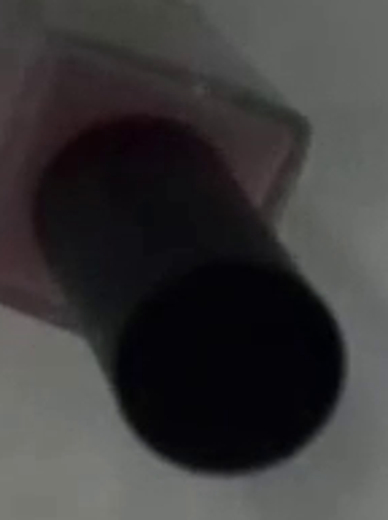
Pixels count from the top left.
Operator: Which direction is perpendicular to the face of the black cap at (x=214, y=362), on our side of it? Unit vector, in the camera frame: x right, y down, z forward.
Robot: x=0.16, y=0.29, z=-0.94
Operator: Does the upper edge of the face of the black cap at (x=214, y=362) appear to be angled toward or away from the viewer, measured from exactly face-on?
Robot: Toward.
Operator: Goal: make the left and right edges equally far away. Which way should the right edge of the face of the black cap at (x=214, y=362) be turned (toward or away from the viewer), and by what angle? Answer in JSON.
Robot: {"turn": "toward", "degrees": 10}
